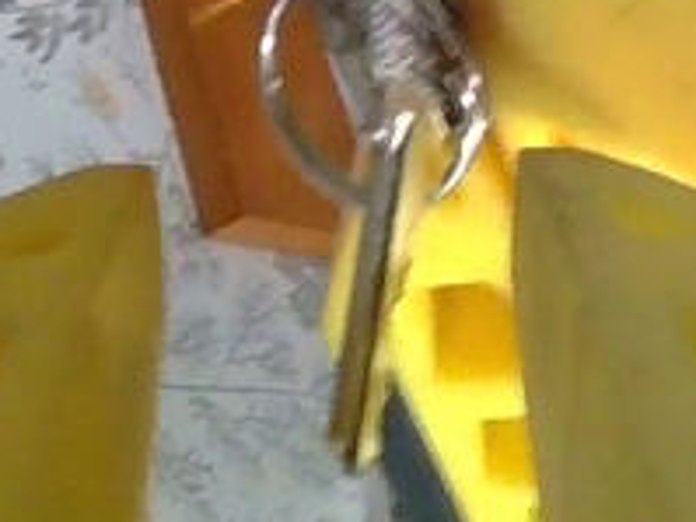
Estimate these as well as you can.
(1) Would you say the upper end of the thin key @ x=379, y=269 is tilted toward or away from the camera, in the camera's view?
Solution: toward
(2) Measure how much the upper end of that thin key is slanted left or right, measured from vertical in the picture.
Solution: right by 10 degrees
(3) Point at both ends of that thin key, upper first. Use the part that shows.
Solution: x=411, y=86 and x=344, y=469
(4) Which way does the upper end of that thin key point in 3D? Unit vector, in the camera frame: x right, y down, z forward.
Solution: (0.13, -0.73, -0.67)
